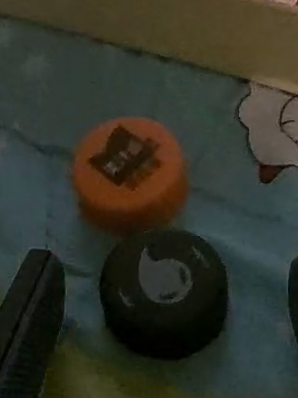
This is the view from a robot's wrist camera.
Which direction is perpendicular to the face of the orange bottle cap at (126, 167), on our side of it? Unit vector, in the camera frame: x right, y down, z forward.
[-0.13, -0.47, -0.87]

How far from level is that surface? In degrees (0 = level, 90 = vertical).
5°.

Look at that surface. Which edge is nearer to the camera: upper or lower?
Lower.

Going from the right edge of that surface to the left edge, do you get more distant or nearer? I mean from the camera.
More distant.

